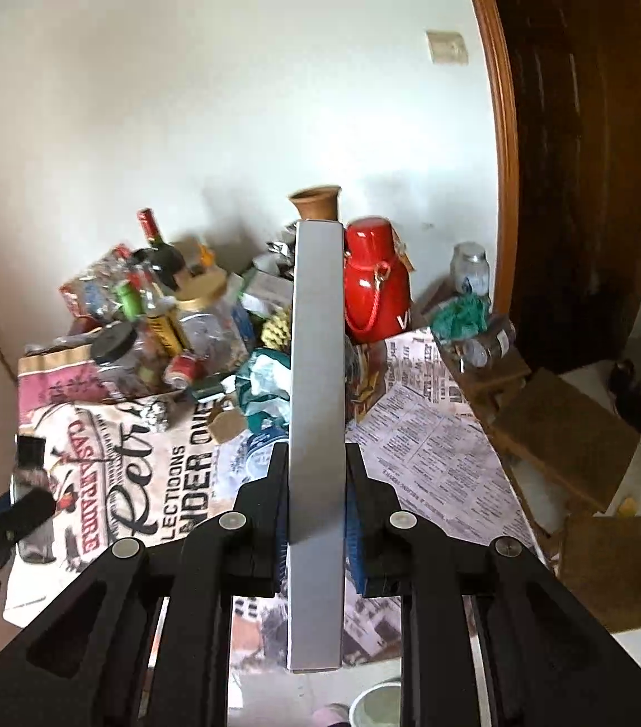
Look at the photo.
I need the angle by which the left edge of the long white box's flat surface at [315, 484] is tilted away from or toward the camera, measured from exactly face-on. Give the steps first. Normal (right, down, forward): (0.08, -0.25, -0.96)
Result: 4° toward
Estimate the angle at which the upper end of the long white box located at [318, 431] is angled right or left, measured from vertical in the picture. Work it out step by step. Ends: upper [321, 186]; lower [311, 672]
Result: 1° right
